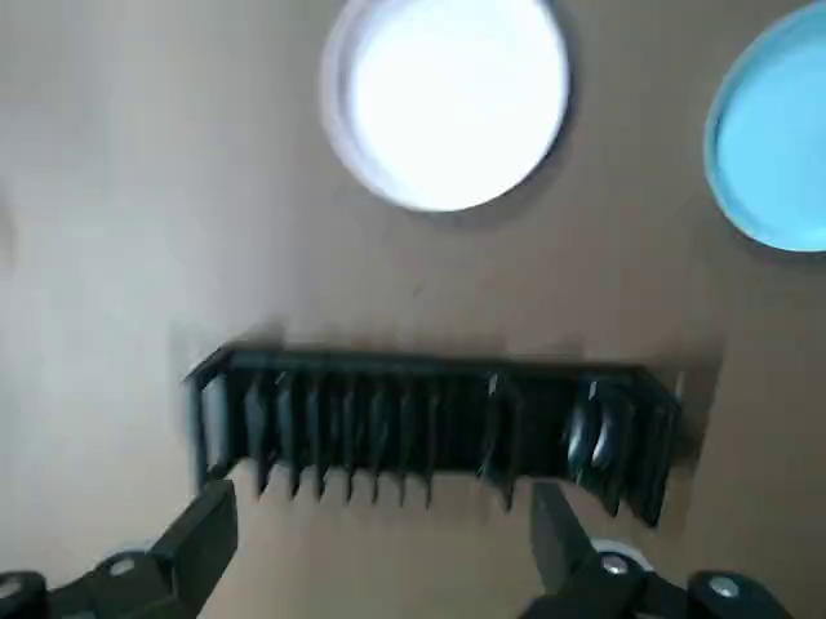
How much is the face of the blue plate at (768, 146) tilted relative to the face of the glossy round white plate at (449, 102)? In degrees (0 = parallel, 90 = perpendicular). 1 deg
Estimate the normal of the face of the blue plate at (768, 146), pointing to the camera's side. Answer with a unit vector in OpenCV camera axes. x=-0.05, y=0.28, z=-0.96
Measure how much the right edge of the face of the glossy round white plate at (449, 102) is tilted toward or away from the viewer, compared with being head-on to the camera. 0 deg
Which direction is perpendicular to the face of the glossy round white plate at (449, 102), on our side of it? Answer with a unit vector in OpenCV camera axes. x=-0.07, y=0.27, z=-0.96
